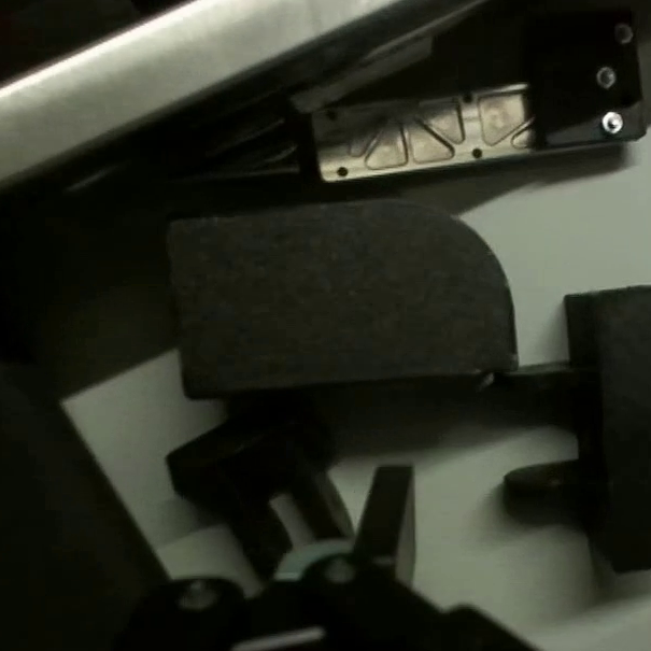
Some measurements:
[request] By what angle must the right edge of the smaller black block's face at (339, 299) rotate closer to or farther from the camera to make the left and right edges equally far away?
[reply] turn it farther from the camera by 7 deg
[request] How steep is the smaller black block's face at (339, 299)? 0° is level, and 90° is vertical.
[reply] 4 deg
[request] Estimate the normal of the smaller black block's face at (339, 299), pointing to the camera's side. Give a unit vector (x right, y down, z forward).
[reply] [-0.14, 0.01, -0.99]
